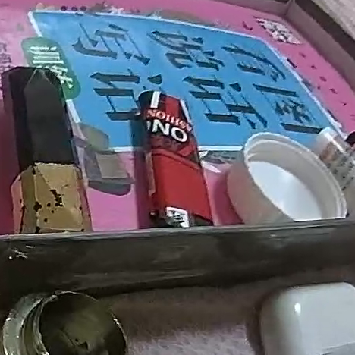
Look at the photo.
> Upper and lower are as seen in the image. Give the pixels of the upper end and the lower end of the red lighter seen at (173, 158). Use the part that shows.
(156, 89) and (186, 229)
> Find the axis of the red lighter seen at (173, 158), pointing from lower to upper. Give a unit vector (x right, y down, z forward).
x=-0.14, y=-0.72, z=0.68
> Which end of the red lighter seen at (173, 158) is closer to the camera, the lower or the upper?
lower
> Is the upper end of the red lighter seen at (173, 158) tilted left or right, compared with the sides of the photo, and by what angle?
left by 12°
